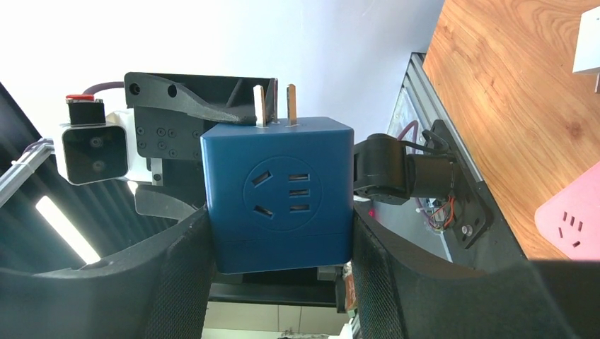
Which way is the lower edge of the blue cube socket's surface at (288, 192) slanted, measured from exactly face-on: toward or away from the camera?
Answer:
Away from the camera
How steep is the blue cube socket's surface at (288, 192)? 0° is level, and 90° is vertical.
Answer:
85°
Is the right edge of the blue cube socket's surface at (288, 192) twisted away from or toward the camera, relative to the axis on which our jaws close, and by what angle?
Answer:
Away from the camera by 5°
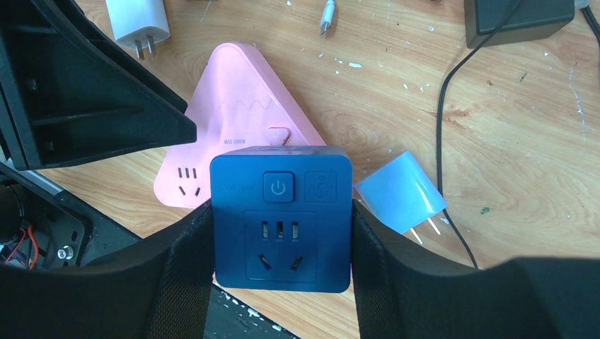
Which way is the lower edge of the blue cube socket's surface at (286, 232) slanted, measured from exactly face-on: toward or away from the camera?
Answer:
Away from the camera
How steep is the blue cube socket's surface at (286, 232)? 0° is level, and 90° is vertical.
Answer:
12°
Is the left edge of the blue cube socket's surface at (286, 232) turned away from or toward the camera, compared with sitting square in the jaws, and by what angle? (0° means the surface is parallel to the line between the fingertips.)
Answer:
Away from the camera by 5°
